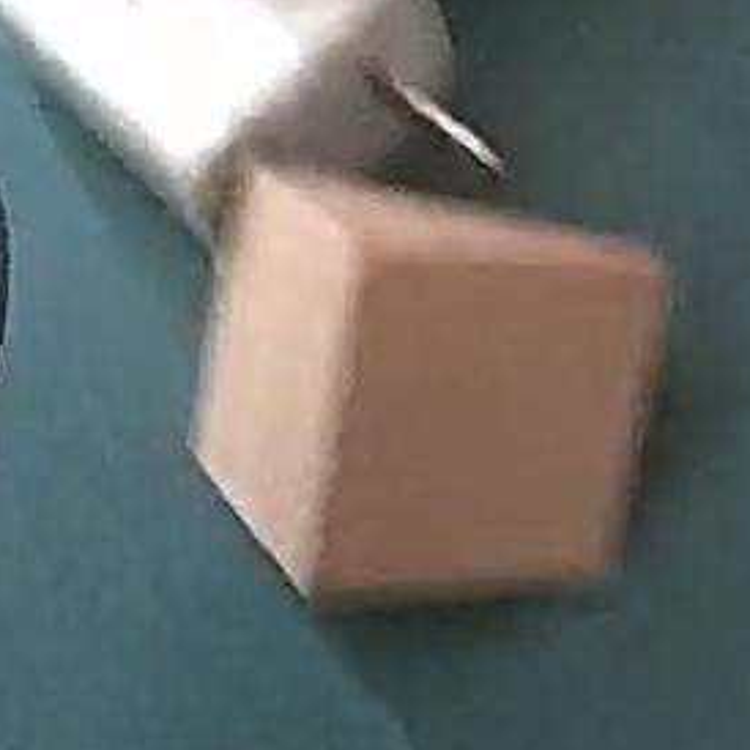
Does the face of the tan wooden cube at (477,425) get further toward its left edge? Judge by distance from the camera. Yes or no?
no

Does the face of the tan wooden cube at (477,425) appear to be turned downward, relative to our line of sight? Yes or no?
yes

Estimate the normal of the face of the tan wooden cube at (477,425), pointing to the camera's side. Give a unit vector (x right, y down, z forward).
x=0.30, y=0.36, z=-0.88

